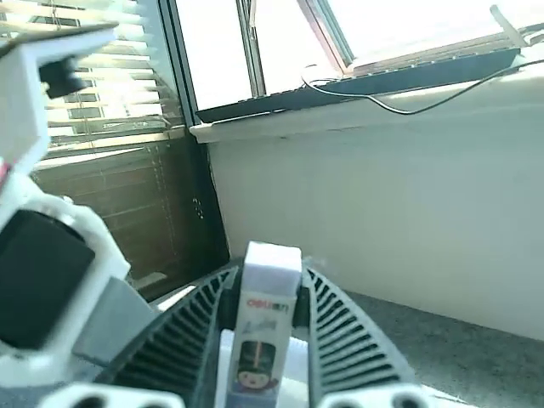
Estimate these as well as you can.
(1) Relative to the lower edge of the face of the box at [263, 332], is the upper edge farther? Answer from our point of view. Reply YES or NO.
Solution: NO
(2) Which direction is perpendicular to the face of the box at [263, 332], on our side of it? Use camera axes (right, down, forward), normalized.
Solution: (-0.03, 0.34, -0.94)
